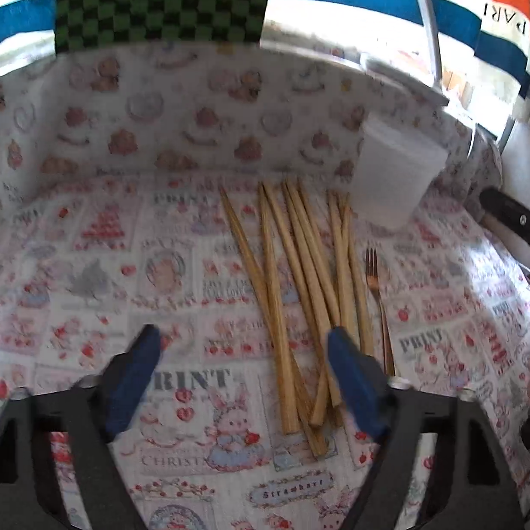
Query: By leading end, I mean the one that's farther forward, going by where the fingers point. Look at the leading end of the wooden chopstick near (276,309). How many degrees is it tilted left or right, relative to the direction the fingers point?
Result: left by 1 degree
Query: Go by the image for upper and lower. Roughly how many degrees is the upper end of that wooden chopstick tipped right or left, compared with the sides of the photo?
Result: left by 7 degrees
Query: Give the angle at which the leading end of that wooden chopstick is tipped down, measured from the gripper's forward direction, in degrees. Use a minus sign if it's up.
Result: -31
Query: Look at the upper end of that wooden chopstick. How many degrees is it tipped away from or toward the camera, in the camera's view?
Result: away by 42 degrees
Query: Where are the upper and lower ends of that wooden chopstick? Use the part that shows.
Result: (259,184) and (289,433)
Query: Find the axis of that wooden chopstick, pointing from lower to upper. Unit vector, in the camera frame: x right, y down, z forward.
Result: [-0.08, -0.74, 0.67]
